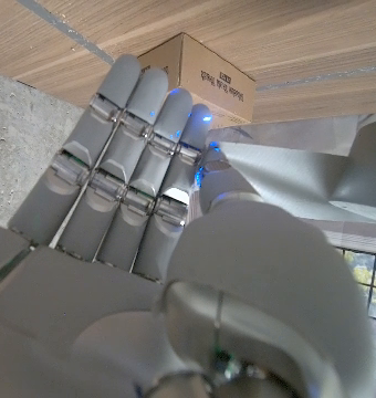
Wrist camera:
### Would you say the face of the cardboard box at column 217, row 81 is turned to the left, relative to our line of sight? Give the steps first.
Normal (right, down, forward): [0.78, 0.09, -0.62]
Result: No.

